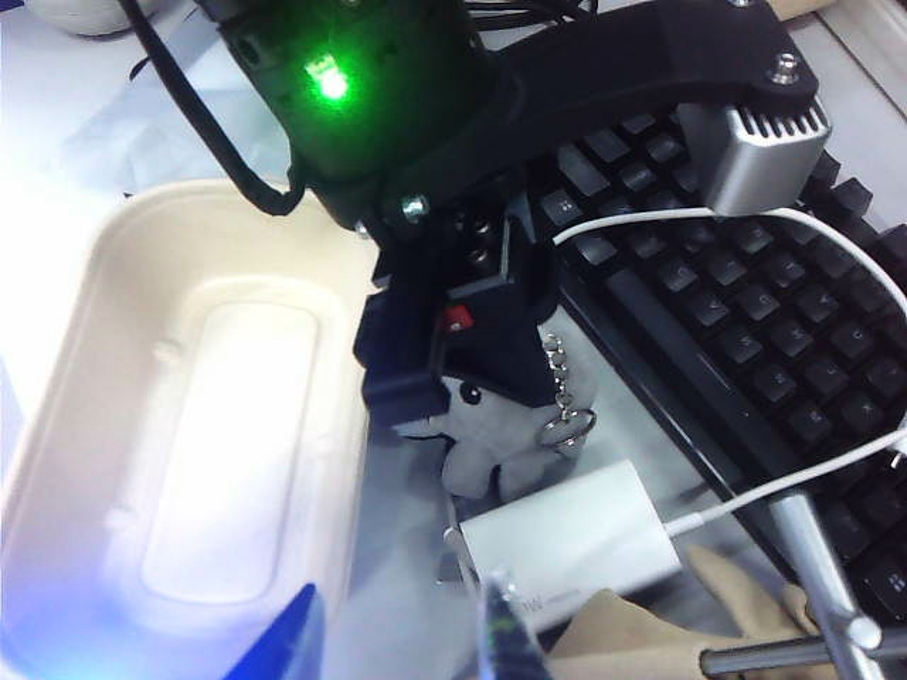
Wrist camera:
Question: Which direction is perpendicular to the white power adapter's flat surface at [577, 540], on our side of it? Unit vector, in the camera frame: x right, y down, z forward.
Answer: x=-0.05, y=-0.40, z=-0.92

